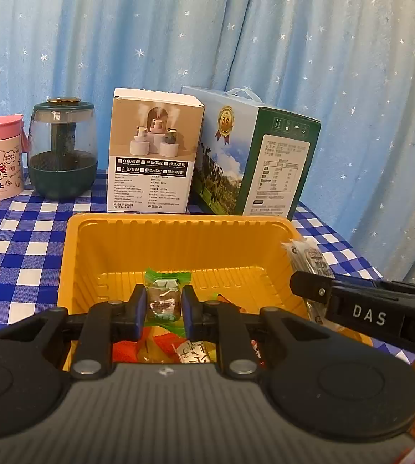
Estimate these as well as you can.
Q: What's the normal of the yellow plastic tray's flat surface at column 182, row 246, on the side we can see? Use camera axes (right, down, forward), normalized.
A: [0.34, 0.43, -0.83]
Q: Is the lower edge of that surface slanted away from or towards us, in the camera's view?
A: Away
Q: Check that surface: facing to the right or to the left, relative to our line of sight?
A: Right
